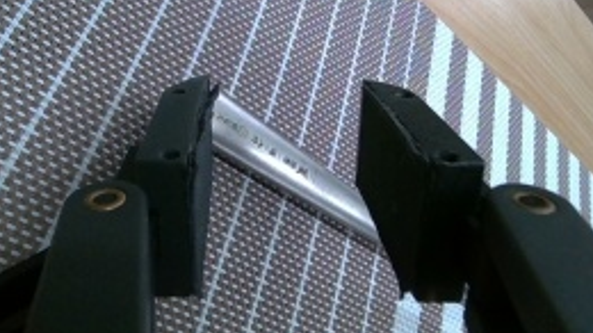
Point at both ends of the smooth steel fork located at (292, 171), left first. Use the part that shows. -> (204, 112) and (386, 234)
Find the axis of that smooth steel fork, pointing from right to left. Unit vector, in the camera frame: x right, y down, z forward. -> x=-0.71, y=-0.48, z=-0.52
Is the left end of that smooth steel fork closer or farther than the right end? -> closer
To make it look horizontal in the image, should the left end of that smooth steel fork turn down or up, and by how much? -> turn it 34 degrees down
